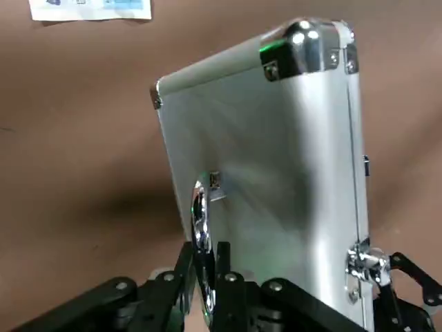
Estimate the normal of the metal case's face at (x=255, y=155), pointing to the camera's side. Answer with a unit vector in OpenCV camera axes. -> [-0.73, 0.25, -0.64]
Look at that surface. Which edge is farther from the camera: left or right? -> Left.
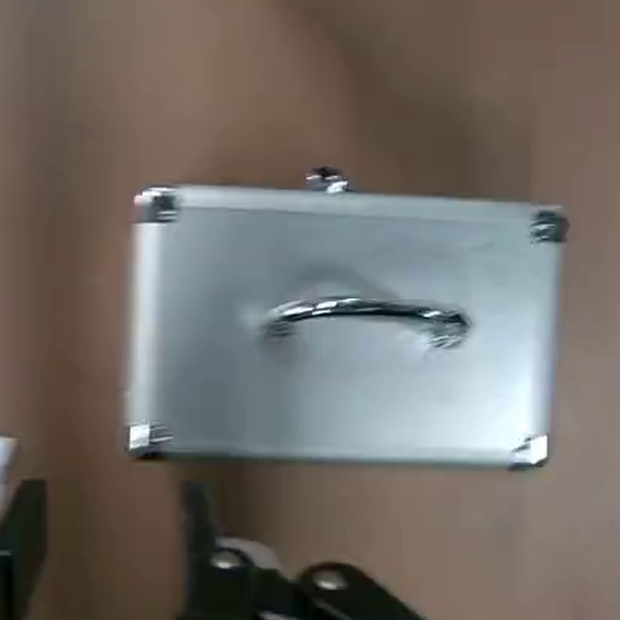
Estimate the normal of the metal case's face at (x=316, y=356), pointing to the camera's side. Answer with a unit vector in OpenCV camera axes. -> [0.32, 0.09, -0.94]
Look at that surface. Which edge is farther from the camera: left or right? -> Right.
